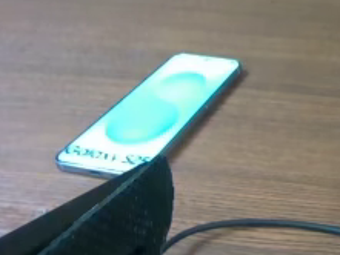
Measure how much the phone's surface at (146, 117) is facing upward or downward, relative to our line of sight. Up by 54 degrees.
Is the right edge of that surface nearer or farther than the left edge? Nearer.
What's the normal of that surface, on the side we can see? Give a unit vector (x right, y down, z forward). [-0.21, -0.78, -0.59]
